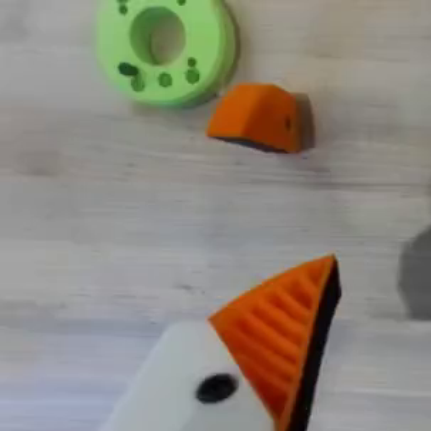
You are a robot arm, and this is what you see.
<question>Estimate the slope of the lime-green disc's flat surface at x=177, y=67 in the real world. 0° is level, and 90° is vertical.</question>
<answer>1°</answer>
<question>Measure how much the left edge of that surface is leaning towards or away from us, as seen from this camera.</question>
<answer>away by 31°</answer>
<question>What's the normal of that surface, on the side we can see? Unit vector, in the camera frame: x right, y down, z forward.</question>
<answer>[-0.47, 0.03, -0.88]</answer>
